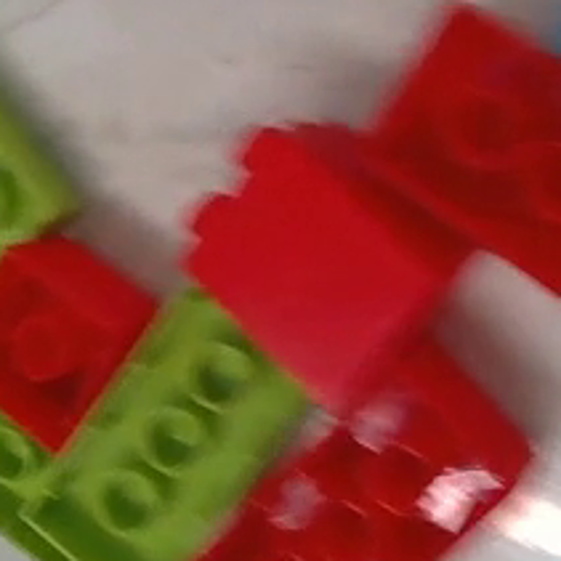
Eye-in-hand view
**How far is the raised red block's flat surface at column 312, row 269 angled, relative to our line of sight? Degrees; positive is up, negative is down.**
-10

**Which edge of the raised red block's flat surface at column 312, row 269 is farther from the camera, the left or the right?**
the left edge

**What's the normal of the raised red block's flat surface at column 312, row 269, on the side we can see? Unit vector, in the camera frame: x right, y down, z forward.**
[-0.42, 0.17, -0.89]

